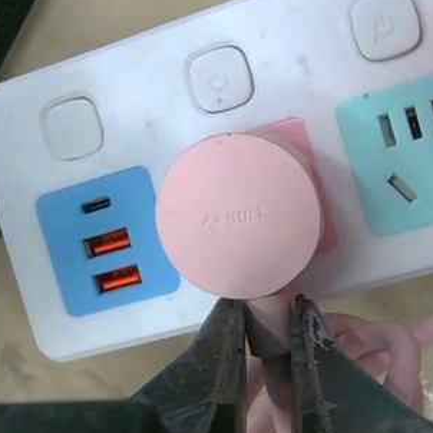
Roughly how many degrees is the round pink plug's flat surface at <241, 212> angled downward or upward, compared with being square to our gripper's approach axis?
39 deg up

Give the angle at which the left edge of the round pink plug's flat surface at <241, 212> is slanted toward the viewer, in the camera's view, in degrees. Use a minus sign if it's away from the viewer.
-11

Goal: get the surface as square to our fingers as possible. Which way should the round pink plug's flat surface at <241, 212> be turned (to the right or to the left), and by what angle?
Turn it 10 deg right

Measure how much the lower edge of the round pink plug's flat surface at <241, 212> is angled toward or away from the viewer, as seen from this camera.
8 deg away

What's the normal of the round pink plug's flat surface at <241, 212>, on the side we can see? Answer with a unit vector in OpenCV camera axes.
[-0.23, 0.15, -0.96]

